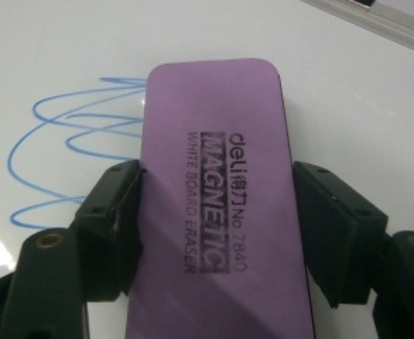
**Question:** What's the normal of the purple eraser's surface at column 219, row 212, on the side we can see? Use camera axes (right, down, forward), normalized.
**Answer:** (-0.01, -0.36, -0.93)

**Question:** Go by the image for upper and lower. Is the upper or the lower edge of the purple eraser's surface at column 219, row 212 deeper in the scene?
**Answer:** upper

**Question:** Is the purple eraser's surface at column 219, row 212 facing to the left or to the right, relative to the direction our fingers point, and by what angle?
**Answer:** 6 degrees left

